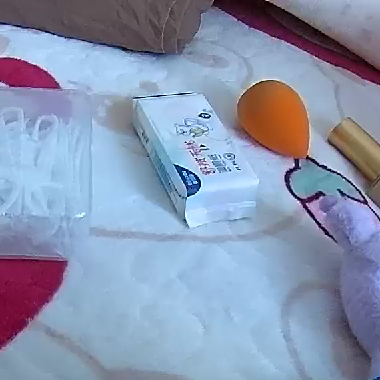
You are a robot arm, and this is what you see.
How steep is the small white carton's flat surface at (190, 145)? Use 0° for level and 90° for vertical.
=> 5°
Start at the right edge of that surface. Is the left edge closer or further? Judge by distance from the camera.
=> Closer
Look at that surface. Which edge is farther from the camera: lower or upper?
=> The upper edge
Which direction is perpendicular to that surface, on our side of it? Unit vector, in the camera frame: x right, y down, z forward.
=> [0.23, -0.70, -0.68]
